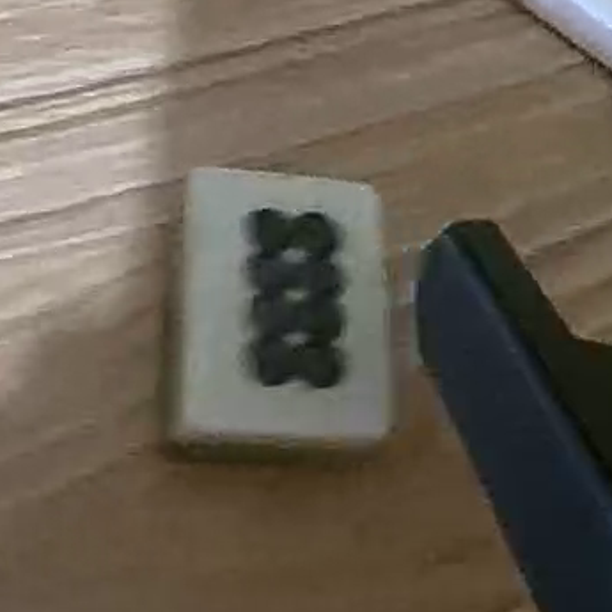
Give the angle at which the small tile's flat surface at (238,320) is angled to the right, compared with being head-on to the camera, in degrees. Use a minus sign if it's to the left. 17
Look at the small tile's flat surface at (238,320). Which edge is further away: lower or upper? The upper edge
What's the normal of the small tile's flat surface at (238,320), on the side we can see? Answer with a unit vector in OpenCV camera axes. [0.33, -0.36, -0.87]
